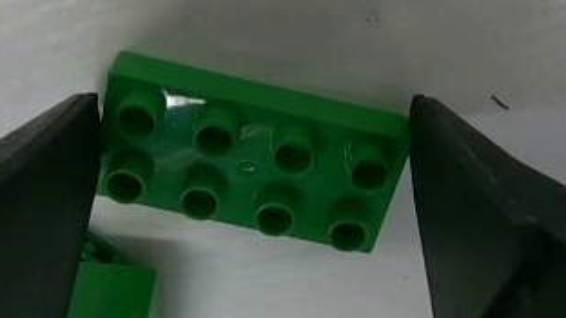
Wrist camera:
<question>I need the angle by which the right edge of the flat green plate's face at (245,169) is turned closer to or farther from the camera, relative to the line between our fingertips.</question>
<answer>closer to the camera by 1°</answer>
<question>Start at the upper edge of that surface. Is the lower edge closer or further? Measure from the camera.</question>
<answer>further</answer>
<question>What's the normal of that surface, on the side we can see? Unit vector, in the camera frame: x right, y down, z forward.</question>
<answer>(-0.02, 0.52, -0.85)</answer>
